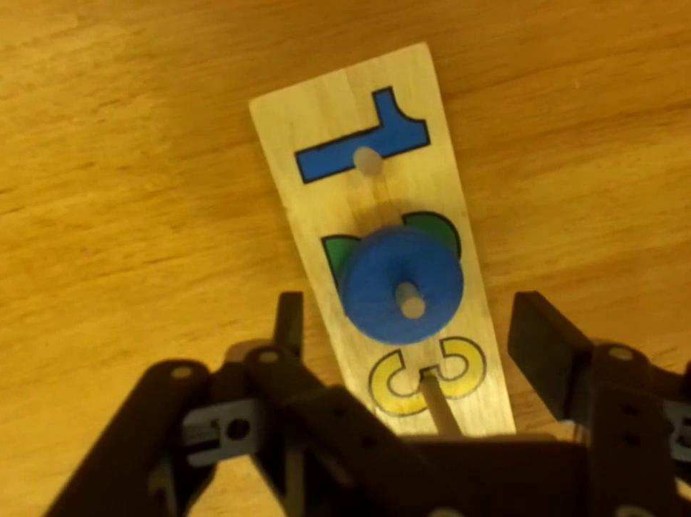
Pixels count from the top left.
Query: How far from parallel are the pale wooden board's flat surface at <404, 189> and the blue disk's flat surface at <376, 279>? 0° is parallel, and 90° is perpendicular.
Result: 2 degrees
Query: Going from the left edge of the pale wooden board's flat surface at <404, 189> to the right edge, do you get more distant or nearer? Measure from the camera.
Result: more distant
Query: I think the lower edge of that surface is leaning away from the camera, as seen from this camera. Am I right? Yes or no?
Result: yes
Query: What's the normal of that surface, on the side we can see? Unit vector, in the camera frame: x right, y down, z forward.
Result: (0.11, 0.30, -0.95)
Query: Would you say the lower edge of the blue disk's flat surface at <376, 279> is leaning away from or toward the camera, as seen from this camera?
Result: away
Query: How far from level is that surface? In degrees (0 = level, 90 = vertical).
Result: 3 degrees
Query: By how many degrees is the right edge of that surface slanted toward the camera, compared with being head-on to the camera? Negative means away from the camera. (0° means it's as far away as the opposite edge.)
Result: -8
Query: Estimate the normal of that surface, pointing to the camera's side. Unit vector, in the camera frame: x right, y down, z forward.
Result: (0.07, 0.29, -0.95)
